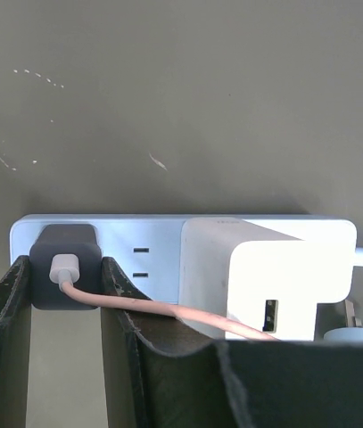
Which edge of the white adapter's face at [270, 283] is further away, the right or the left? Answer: the right edge
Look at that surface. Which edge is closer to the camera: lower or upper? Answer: the upper edge
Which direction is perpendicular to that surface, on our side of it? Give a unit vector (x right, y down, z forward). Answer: [0.29, 0.17, -0.94]
